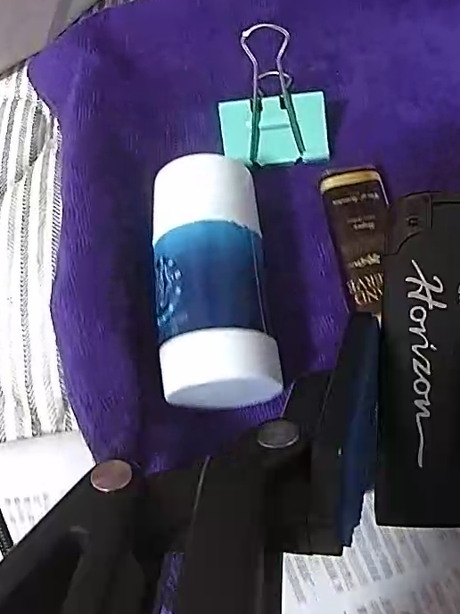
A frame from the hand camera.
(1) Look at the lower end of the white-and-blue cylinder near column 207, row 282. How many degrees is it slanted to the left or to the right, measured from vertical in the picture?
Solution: 5 degrees to the right
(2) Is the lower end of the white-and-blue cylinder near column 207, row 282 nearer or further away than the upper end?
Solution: Nearer
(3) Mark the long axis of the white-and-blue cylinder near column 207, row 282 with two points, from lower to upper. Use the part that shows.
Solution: column 223, row 410 and column 199, row 153
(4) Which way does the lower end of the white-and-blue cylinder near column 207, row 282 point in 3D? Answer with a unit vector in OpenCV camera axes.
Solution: x=0.10, y=0.91, z=-0.39
